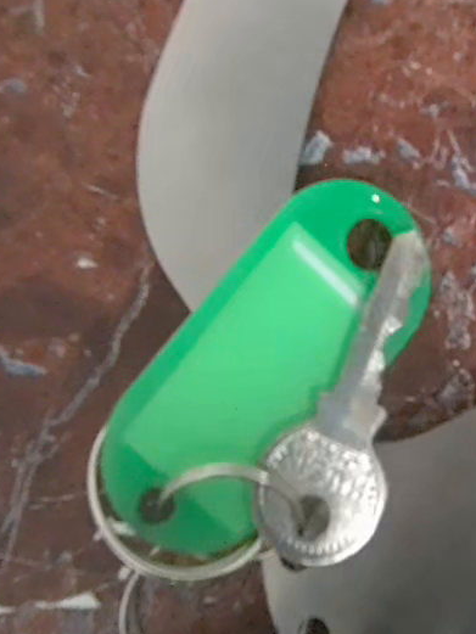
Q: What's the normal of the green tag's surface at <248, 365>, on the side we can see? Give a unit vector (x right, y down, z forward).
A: (-0.11, 0.05, -0.99)
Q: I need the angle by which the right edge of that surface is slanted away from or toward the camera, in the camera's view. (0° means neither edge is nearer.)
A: 6 degrees toward
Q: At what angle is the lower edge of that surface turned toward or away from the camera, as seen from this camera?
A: 6 degrees away
